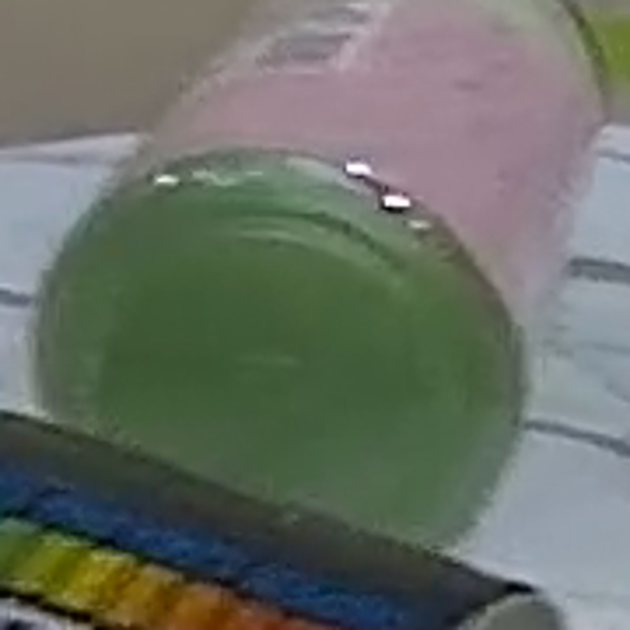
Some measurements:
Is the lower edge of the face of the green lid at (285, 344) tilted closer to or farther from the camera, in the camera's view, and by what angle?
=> 22° farther
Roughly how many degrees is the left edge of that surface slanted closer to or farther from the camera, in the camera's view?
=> 12° farther
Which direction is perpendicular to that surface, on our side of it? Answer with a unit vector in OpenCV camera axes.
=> [-0.19, 0.35, -0.92]
